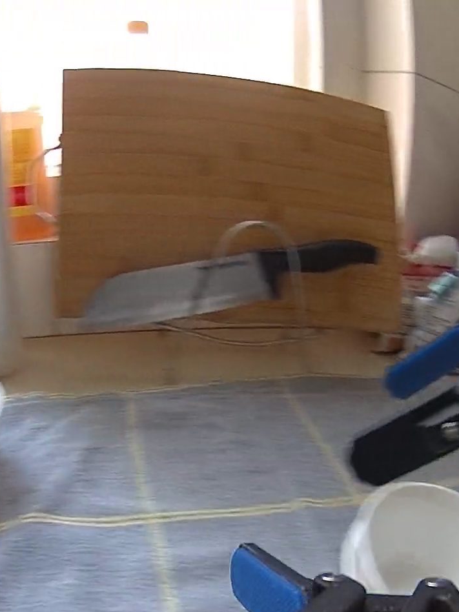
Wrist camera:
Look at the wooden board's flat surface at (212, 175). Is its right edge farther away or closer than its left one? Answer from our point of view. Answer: farther away
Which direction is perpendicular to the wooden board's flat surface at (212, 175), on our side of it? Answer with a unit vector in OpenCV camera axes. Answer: (0.27, -0.01, -0.96)
